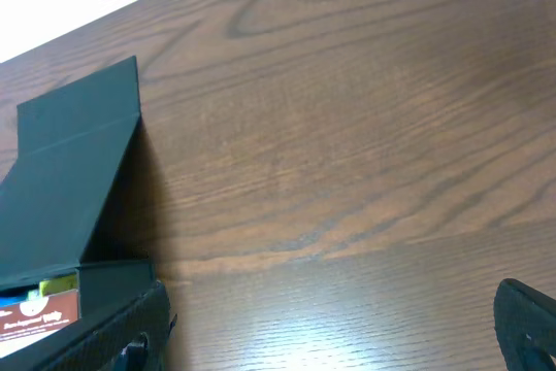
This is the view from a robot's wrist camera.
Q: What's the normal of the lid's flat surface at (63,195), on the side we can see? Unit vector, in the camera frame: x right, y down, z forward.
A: (-0.46, -0.52, -0.72)
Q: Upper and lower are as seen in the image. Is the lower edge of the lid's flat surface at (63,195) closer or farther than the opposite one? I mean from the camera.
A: Closer
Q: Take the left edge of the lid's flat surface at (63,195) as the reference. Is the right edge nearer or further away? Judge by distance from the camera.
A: Nearer
